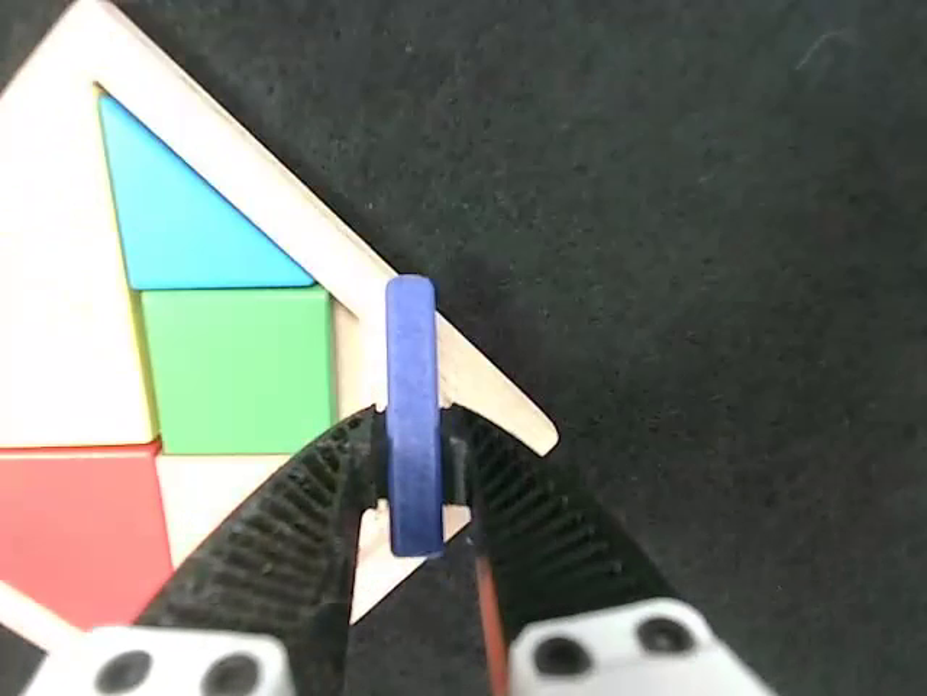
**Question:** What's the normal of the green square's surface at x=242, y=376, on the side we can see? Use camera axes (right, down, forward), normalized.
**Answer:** [0.09, 0.32, -0.94]

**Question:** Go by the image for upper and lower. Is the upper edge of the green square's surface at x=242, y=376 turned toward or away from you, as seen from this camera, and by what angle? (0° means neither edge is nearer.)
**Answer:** Toward by 22°.

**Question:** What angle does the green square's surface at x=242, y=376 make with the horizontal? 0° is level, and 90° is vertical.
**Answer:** 1°.

